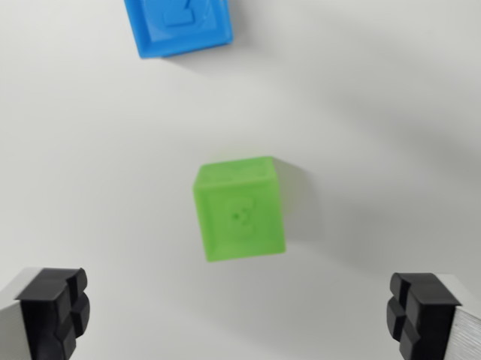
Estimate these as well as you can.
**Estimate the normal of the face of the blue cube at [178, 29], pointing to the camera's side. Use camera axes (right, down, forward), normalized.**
(-0.01, 0.34, -0.94)

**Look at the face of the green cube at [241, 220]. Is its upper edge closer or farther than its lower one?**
Closer

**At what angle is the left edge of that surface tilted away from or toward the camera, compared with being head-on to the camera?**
Away by 1°

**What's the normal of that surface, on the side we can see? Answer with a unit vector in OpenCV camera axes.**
(-0.01, 0.25, -0.97)

